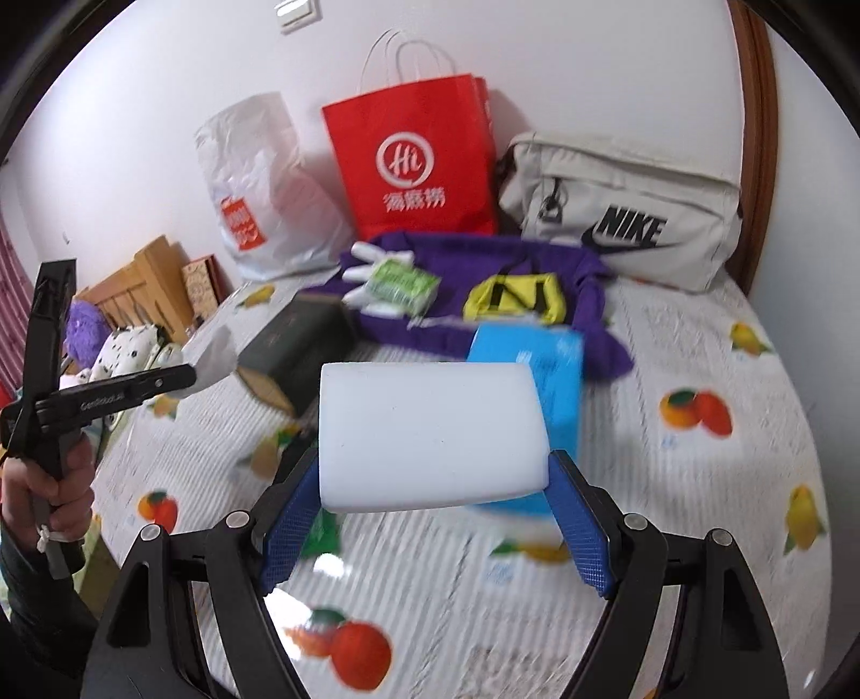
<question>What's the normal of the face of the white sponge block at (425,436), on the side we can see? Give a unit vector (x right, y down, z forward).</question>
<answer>[0.14, -0.52, -0.85]</answer>
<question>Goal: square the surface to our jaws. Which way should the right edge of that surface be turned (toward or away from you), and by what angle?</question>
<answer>Turn it 9° toward me.</answer>
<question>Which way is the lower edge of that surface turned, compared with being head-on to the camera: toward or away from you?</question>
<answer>Toward.</answer>
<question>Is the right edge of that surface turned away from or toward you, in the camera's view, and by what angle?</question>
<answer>7° away.</answer>
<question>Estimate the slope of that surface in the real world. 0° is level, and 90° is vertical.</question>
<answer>24°.</answer>
